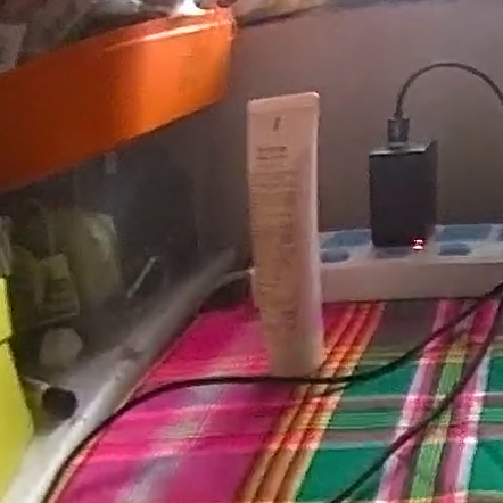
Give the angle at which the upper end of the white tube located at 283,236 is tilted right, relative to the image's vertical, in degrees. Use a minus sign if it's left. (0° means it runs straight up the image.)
-4
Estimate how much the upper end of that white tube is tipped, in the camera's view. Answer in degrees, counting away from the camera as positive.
-10
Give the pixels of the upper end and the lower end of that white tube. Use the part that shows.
279,94 and 301,379
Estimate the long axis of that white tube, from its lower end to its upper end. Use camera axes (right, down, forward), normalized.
[-0.18, -0.97, -0.18]
